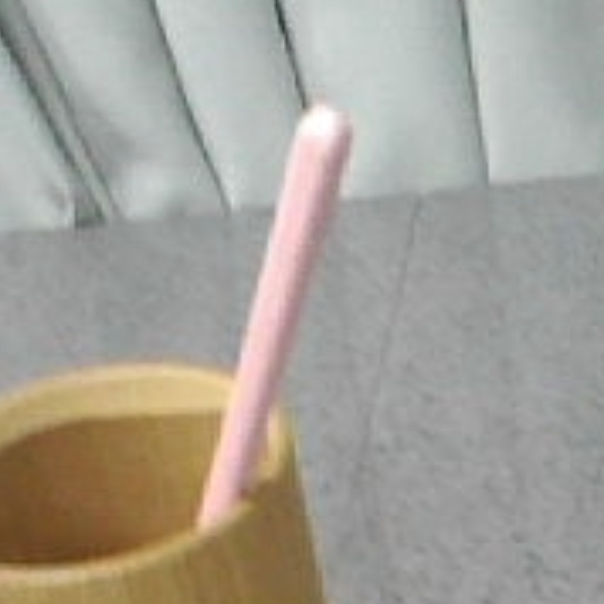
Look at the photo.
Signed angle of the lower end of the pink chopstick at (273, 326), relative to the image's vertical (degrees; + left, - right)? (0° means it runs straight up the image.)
15
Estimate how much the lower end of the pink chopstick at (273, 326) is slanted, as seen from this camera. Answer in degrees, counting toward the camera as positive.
-42
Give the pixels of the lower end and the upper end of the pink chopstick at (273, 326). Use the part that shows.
(217, 533) and (333, 108)
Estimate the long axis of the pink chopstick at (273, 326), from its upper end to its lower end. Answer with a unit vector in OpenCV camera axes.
[-0.22, 0.73, 0.64]
